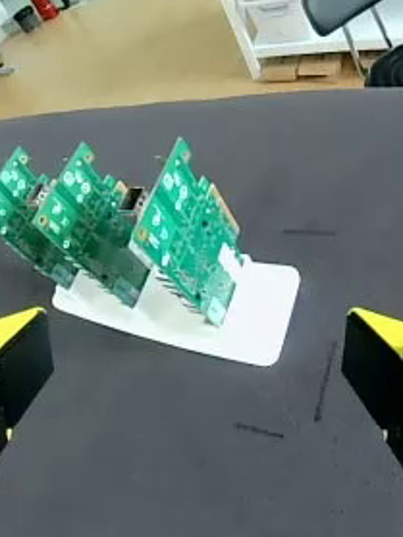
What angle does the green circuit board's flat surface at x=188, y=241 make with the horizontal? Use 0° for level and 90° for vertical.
88°
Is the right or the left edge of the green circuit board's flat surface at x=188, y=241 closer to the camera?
Left
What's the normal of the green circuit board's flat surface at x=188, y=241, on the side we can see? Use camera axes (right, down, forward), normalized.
[0.87, 0.14, -0.46]
